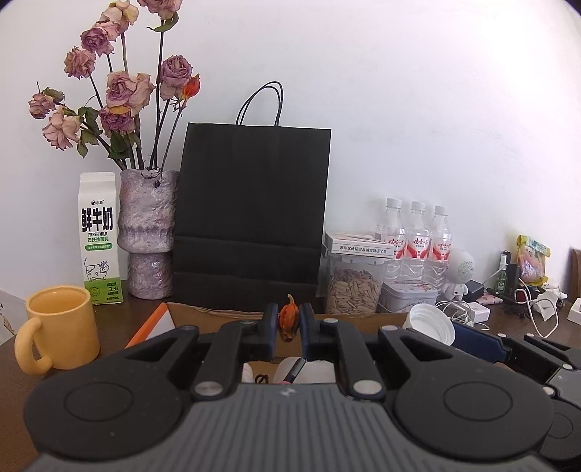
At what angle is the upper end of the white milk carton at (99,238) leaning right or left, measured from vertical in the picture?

3 degrees left

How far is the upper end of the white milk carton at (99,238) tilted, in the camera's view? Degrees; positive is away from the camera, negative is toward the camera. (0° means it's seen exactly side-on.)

-9

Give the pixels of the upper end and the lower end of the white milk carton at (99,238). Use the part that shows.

(100,172) and (106,304)

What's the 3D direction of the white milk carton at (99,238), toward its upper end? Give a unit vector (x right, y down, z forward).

[0.06, -0.99, -0.13]

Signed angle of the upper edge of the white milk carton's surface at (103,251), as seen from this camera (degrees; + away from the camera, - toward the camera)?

-12

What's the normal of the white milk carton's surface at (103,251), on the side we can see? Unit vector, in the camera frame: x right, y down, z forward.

[0.65, 0.15, -0.74]

